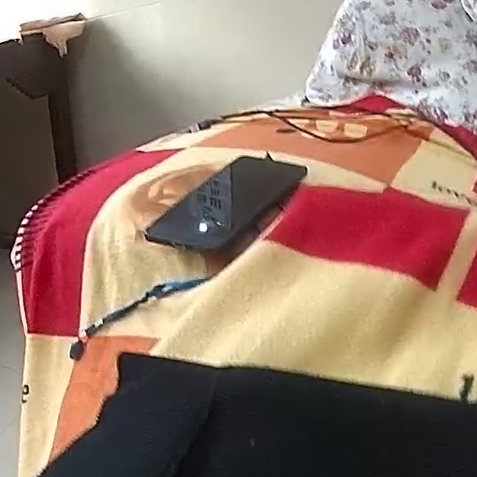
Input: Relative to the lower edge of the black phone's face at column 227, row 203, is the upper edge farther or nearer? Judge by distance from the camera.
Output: farther
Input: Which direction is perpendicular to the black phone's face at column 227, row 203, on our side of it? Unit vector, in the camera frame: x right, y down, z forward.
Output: x=-0.07, y=-0.83, z=-0.55
